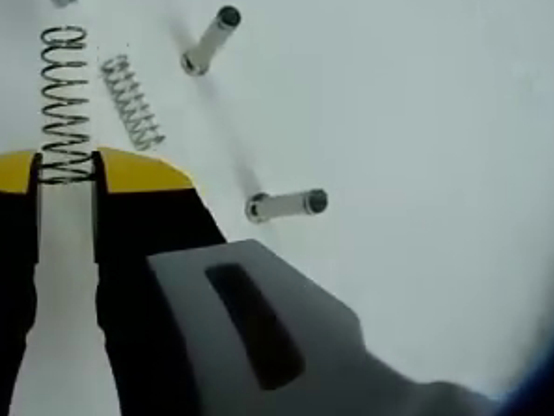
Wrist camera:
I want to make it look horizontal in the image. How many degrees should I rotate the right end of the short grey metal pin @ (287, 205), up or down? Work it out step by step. Ends: right (327, 199); left (246, 209)
Result: Turn it down by 7°.
